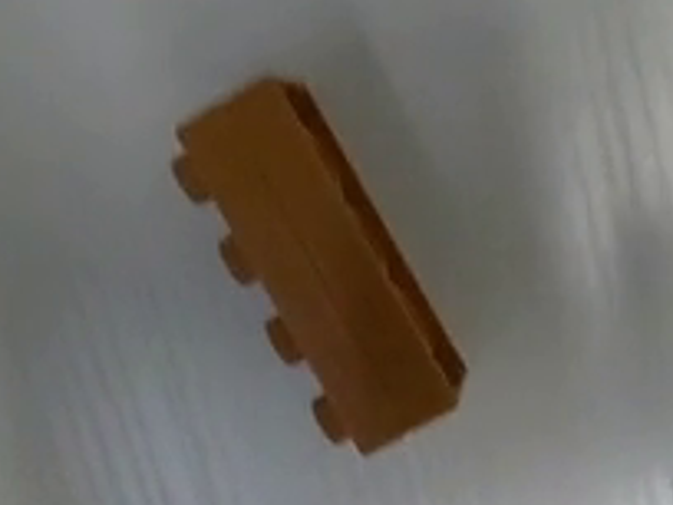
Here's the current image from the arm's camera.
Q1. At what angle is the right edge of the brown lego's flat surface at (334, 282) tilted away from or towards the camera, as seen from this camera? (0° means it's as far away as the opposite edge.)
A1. Towards by 10 degrees

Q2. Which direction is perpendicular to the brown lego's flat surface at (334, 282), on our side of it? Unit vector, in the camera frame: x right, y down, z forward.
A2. [-0.18, 0.07, -0.98]

